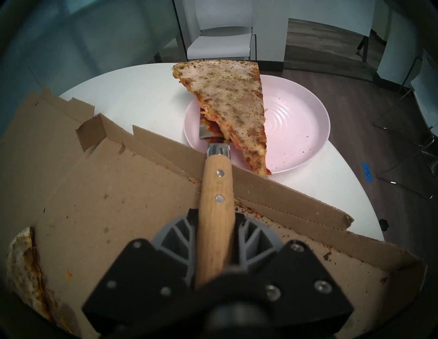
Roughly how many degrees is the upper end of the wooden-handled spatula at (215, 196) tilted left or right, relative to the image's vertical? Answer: Right by 1°.
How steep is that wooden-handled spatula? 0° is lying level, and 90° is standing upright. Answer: 11°.
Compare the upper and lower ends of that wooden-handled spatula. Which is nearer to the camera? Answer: The lower end.
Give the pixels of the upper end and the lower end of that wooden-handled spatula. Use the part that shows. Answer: (216, 113) and (214, 288)
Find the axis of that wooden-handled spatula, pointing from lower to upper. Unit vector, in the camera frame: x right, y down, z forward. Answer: (0.00, -0.69, 0.72)
